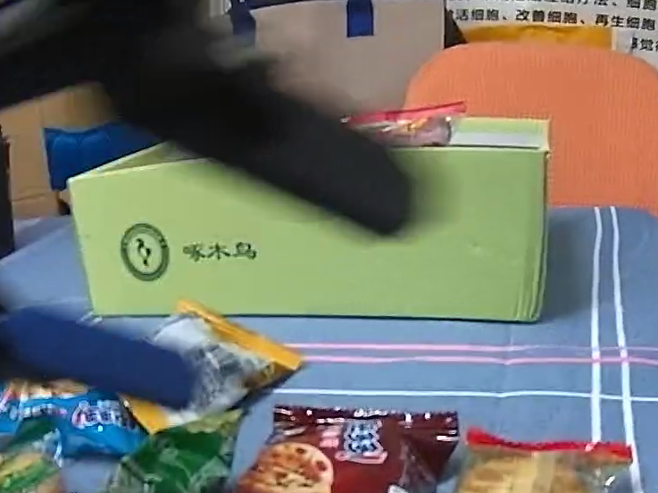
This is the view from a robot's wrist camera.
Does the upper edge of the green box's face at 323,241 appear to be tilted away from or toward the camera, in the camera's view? Toward
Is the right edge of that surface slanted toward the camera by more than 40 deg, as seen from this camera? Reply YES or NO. NO
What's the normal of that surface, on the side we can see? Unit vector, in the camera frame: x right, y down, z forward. x=-0.31, y=0.30, z=-0.90
